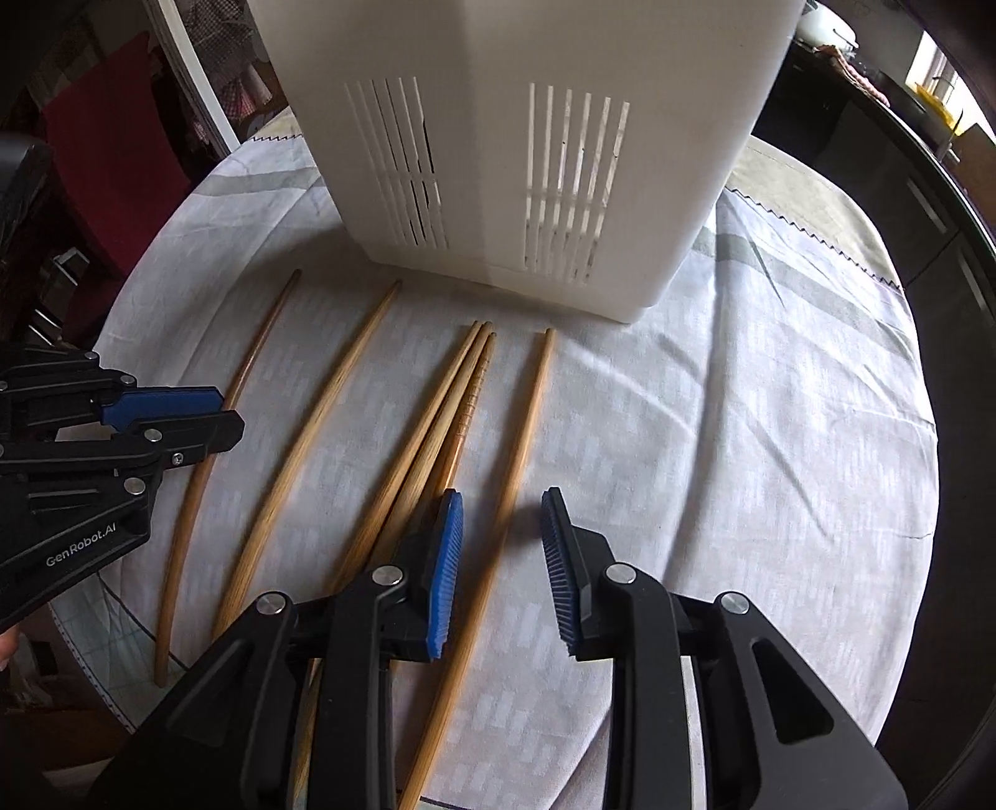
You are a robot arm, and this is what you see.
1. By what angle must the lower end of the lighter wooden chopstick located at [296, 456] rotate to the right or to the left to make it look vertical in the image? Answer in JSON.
{"turn": "right", "degrees": 26}
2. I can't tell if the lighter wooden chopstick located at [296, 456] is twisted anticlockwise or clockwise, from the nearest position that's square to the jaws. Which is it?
clockwise
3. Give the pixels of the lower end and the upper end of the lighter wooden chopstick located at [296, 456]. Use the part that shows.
[221, 641] and [400, 282]
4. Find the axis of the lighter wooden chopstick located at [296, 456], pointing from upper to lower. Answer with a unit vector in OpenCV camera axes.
(-0.42, 0.86, -0.28)
